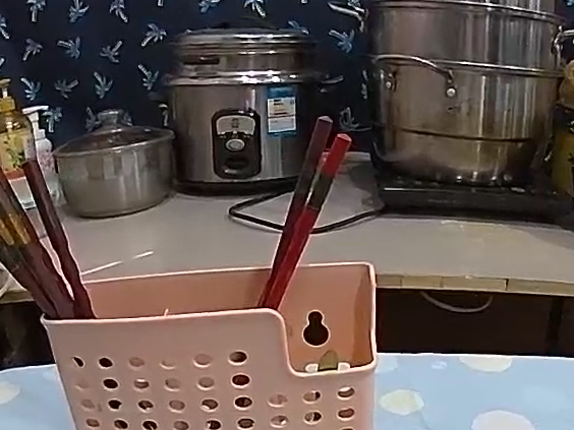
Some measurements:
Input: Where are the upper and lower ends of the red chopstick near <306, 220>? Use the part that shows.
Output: <345, 132> and <268, 309>
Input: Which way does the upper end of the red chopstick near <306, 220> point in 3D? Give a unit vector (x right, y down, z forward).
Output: (0.35, -0.88, -0.32)
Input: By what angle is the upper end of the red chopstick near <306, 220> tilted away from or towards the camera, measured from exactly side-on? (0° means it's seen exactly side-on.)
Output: 19° towards the camera.
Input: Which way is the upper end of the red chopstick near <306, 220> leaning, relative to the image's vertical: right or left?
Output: Right.
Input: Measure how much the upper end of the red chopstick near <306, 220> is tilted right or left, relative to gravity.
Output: 24° right.
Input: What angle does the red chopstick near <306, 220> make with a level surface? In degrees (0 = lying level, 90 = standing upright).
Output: 66°.
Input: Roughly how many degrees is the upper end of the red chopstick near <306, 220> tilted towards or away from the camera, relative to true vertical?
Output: 4° towards the camera.
